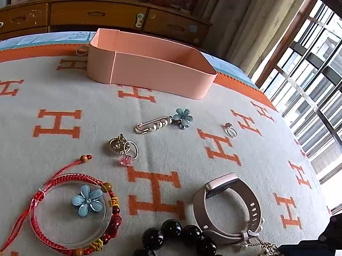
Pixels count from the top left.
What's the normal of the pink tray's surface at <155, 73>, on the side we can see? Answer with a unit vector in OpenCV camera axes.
[0.13, 0.66, -0.74]

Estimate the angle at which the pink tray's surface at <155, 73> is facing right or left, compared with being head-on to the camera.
right by 6 degrees

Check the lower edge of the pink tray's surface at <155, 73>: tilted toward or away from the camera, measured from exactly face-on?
away

